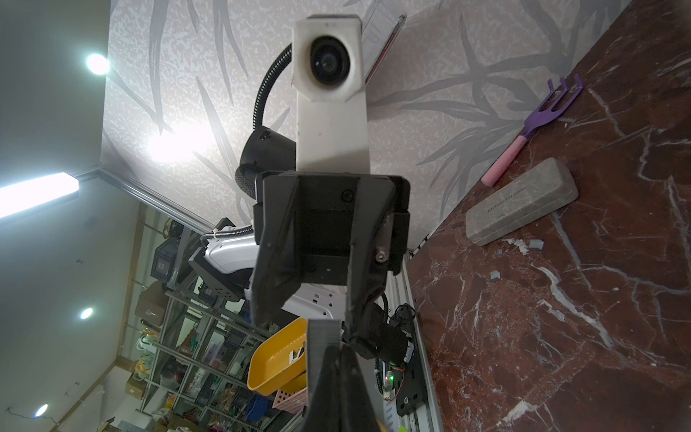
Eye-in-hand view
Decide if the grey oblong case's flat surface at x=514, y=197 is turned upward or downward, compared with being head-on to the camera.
Up
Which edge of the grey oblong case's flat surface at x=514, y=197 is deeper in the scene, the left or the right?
Left
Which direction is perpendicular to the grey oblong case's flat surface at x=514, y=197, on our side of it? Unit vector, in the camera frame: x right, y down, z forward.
(-0.86, -0.48, -0.18)
